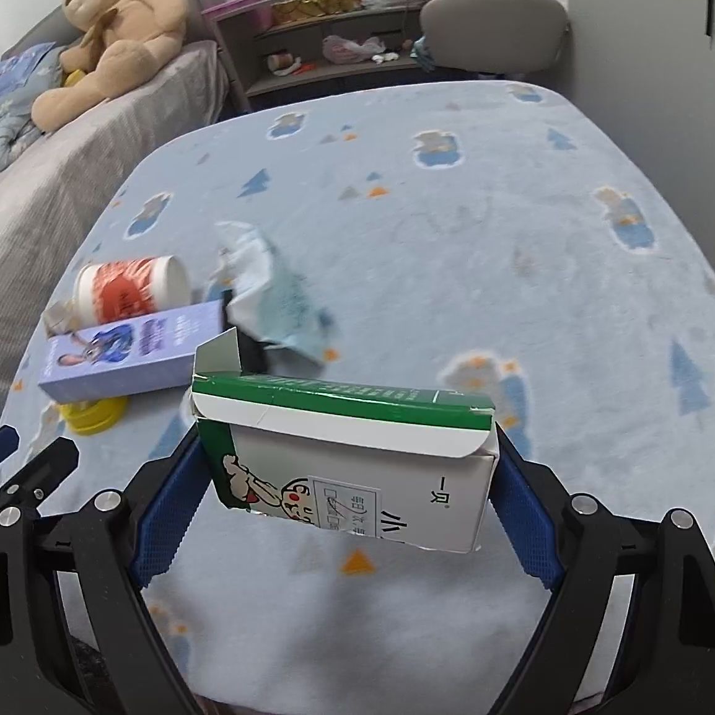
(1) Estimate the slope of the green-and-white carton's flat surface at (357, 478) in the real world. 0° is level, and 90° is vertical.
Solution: 55°
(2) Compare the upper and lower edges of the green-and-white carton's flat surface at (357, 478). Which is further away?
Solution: Lower
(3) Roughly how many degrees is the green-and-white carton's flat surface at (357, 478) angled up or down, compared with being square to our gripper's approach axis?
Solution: 5° down
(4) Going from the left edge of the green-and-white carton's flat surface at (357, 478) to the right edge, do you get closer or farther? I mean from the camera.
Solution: Closer
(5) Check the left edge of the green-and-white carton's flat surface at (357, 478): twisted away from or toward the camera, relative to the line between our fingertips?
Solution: Away
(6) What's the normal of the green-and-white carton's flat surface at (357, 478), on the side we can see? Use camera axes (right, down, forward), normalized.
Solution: [-0.23, 0.40, -0.89]
